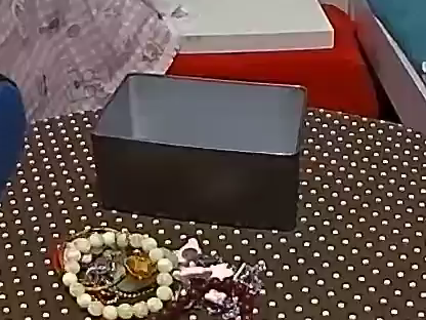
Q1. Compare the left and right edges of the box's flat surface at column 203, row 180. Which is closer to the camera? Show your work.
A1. Normal (right, down, forward): (-0.19, 0.57, -0.80)
Result: The right edge

